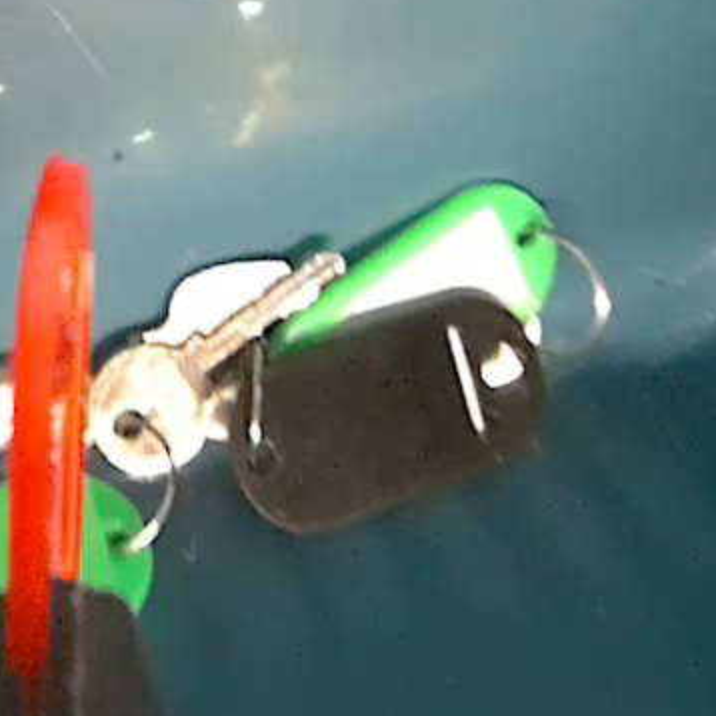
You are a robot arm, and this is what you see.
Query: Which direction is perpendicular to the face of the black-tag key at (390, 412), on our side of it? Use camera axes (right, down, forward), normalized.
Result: (0.34, 0.27, -0.90)
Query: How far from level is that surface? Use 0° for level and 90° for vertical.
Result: 4°.
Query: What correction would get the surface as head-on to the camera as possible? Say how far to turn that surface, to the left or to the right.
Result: Turn it left by 22°.
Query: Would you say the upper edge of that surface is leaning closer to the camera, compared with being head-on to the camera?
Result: Yes.
